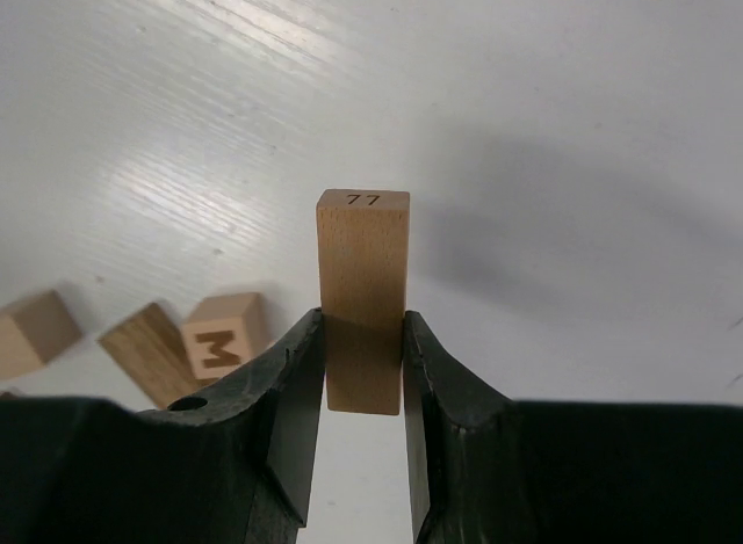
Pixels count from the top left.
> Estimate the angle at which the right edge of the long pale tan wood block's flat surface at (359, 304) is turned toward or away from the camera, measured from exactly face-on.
toward by 4°
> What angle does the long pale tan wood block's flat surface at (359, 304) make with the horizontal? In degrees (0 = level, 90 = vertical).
9°
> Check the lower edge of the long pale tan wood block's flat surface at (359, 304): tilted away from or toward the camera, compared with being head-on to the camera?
away
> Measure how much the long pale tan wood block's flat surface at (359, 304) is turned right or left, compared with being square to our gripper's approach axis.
left by 1°
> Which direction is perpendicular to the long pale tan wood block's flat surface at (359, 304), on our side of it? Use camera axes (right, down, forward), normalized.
(-0.04, 0.48, -0.88)
